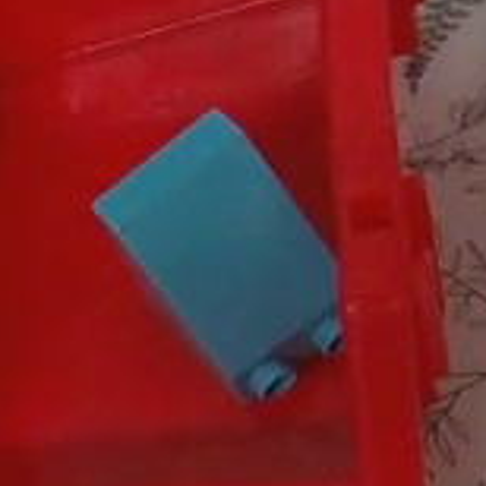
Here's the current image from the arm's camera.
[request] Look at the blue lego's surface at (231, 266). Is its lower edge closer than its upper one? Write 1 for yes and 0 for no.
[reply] 0
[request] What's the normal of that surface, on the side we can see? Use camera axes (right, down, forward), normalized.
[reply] (0.12, 0.18, -0.98)
